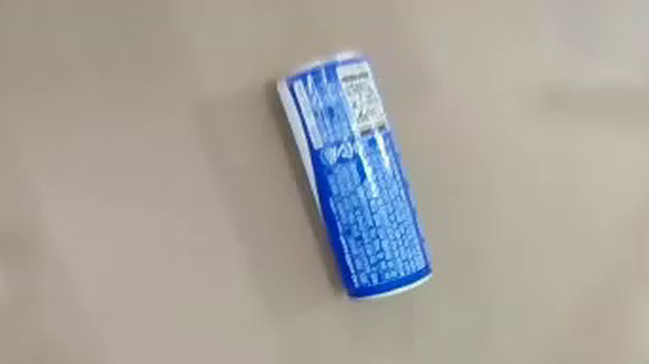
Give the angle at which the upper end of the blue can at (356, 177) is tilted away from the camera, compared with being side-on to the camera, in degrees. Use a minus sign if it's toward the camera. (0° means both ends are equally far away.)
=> -3
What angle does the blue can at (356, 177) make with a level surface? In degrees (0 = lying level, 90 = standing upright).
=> 0 degrees
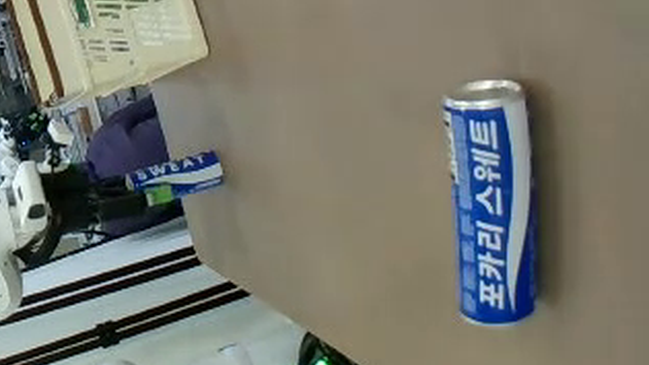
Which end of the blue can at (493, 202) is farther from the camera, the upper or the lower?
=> the lower end
